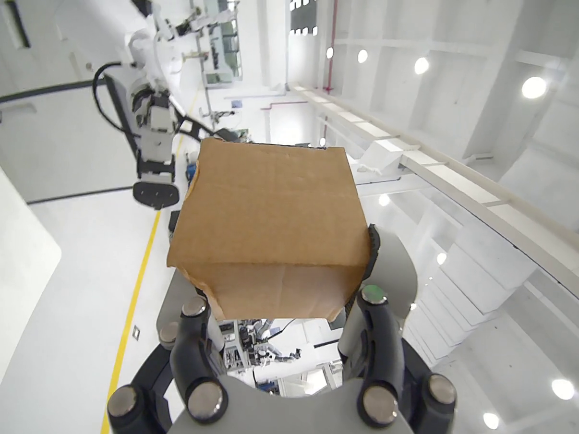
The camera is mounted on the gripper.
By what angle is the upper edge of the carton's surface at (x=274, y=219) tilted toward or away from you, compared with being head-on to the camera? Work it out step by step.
Normal (right, down, forward): [0.07, -0.62, -0.78]
Result: 38 degrees away from me
